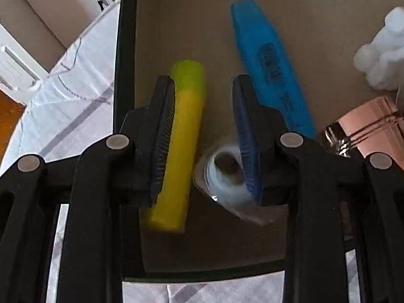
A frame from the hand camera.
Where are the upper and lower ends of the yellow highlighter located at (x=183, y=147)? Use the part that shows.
(x=195, y=61) and (x=172, y=232)

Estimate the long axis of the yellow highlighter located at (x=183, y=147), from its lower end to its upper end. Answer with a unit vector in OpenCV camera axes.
(0.08, -0.89, 0.45)

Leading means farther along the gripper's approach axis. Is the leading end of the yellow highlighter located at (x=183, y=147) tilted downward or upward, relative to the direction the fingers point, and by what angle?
Up by 20°.

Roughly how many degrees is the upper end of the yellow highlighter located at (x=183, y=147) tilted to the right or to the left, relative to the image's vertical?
Right by 8°.

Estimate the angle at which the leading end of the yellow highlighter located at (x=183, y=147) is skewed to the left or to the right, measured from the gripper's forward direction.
Right by 5°.

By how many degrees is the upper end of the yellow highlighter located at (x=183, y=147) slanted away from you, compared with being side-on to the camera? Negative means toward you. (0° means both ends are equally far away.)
30

